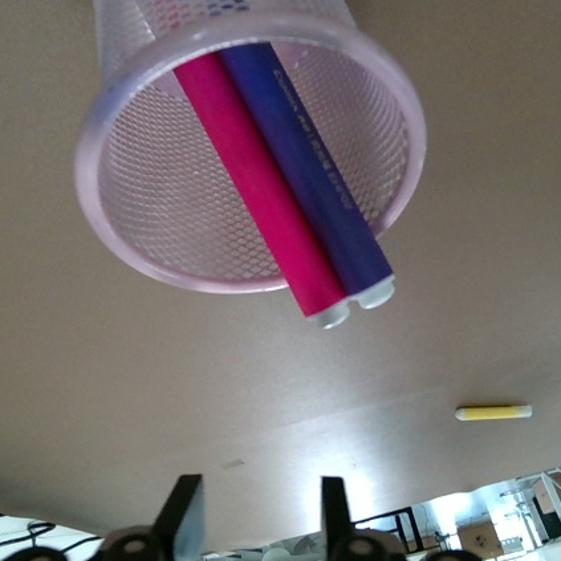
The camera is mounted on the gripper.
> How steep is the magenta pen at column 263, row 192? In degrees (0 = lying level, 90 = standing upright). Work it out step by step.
Ends: upper column 191, row 59; lower column 327, row 311
Axis, lower to upper (right, down, forward): x=-0.48, y=-0.87, z=-0.08
Up: x=0.19, y=0.80, z=-0.58
Result: 47 degrees.
